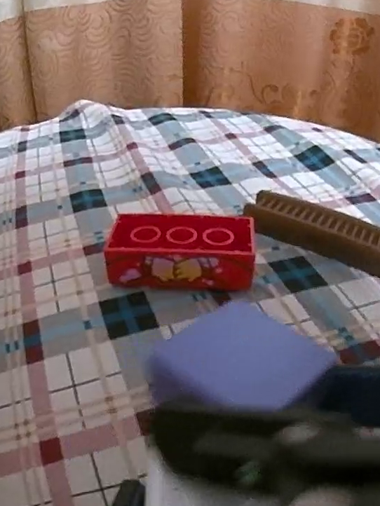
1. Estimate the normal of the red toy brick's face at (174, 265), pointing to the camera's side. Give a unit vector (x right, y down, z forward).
x=-0.06, y=0.58, z=-0.81
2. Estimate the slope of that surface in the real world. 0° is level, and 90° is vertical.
90°
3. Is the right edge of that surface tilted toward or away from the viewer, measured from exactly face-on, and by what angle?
Toward by 6°
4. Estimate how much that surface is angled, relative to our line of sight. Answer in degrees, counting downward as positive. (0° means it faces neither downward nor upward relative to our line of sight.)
37
